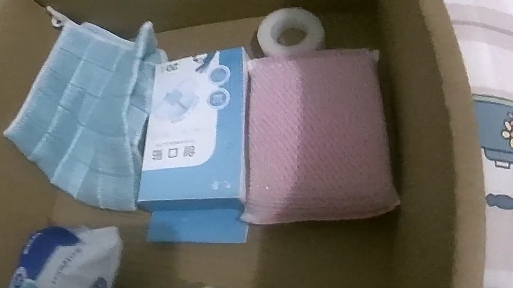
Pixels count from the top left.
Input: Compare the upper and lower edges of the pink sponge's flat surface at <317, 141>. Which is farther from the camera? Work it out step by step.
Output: Normal (right, down, forward): [-0.32, -0.43, -0.85]
Result: upper
